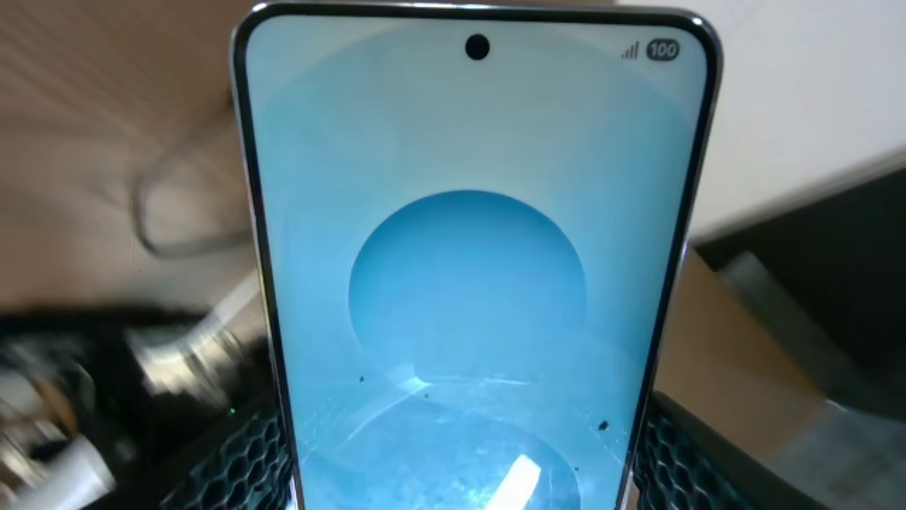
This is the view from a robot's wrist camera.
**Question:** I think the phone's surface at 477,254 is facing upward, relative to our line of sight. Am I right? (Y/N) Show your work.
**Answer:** Normal (right, down, forward): x=-0.01, y=0.38, z=-0.93
Result: N

